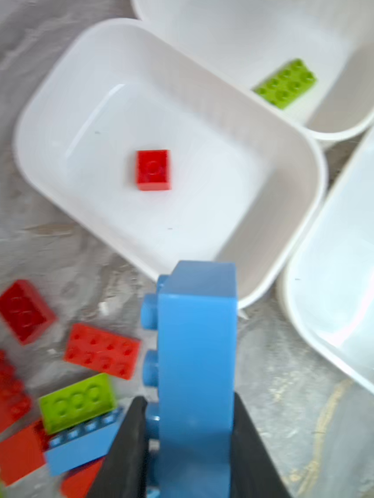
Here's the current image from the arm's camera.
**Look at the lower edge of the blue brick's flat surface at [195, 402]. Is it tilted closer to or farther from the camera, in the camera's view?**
Farther

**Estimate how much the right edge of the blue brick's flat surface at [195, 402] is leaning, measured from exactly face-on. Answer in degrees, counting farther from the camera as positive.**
-7

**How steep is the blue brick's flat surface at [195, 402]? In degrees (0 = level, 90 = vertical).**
22°

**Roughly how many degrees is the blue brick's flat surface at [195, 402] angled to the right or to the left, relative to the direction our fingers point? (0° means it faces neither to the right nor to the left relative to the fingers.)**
9° left

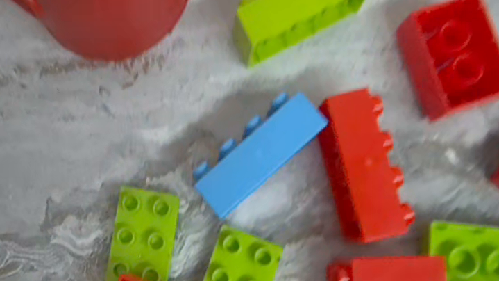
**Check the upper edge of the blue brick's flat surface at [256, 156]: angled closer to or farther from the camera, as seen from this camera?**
Farther

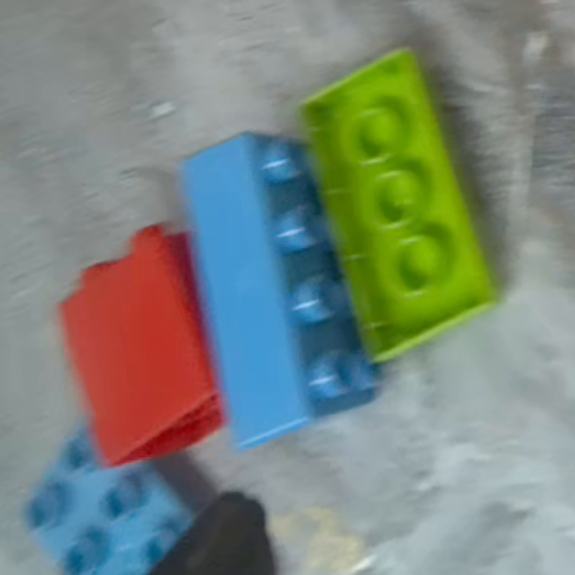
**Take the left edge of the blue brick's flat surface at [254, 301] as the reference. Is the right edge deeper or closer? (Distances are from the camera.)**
Closer

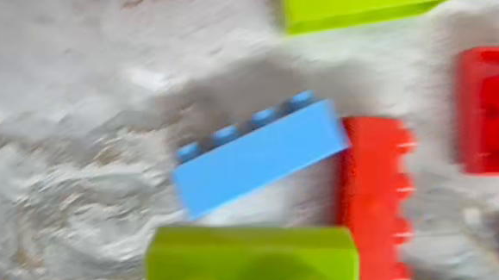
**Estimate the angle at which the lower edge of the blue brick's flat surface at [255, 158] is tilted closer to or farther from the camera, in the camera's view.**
2° farther

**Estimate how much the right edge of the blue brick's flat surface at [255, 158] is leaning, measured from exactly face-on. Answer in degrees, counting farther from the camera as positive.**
4

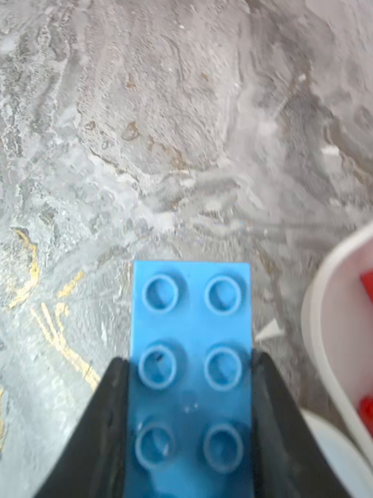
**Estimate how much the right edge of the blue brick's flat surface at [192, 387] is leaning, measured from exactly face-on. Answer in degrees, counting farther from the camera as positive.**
0

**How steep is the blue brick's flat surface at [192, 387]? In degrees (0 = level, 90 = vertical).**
3°

